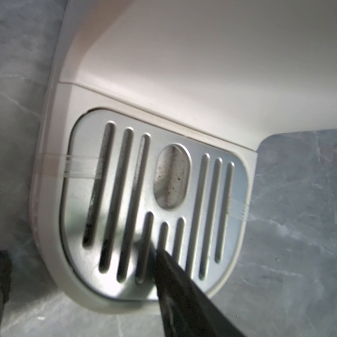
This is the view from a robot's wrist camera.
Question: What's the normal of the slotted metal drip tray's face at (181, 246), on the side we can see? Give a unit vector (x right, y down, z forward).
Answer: (0.65, 0.08, -0.75)

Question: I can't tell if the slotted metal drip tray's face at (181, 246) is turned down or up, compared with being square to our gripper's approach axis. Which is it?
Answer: Up.

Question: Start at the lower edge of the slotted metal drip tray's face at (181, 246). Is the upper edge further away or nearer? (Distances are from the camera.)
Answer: Nearer.

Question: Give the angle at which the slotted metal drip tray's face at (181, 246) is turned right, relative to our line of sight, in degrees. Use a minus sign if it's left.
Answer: 45

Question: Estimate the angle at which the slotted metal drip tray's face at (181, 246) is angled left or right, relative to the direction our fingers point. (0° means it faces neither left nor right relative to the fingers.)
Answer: 22 degrees right.

